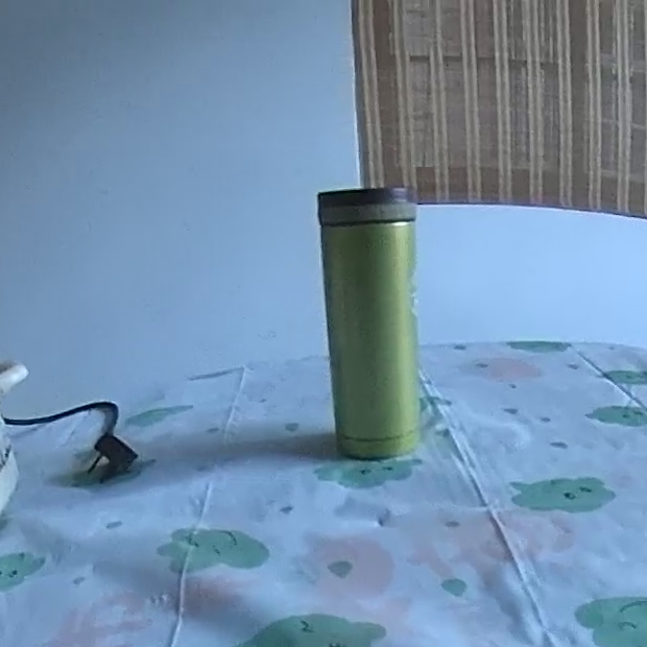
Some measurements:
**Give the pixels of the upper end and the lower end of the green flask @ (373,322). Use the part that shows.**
(369,187) and (378,459)

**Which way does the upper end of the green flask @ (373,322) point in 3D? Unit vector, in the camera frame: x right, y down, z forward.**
(-0.08, -0.98, -0.19)

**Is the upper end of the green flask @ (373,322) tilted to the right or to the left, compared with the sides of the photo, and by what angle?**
left by 2 degrees

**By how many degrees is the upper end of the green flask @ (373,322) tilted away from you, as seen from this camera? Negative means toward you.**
-12

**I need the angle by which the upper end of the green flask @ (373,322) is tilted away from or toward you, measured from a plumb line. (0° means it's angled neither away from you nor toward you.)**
away by 1 degree

